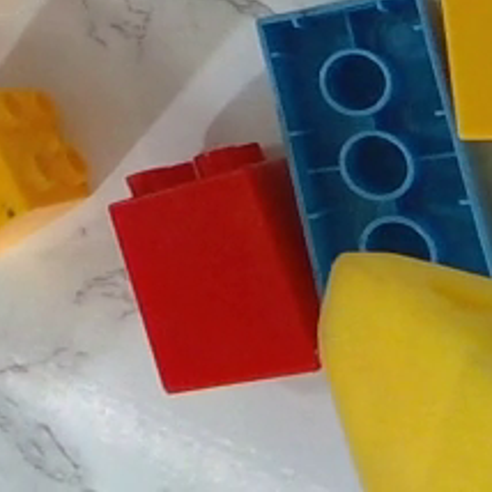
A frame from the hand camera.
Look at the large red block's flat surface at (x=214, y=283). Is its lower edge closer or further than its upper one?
Further.

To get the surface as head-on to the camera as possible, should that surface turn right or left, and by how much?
Turn it 19° right.

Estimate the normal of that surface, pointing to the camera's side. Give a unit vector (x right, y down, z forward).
x=-0.29, y=0.16, z=-0.94

